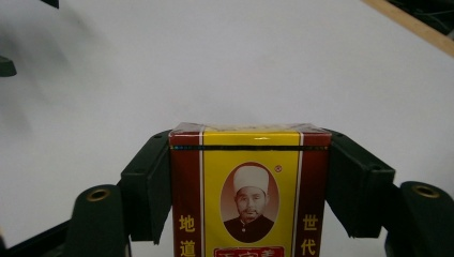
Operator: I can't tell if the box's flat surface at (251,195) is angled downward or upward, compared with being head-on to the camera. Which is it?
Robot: Down.
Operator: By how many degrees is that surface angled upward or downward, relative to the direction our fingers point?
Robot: 6° up.
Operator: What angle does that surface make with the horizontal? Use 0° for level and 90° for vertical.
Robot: 41°.
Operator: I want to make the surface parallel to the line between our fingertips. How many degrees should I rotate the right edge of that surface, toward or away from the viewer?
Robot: Turn it 1° toward the viewer.
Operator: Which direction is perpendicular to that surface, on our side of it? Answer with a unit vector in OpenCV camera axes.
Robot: [0.02, 0.21, -0.98]
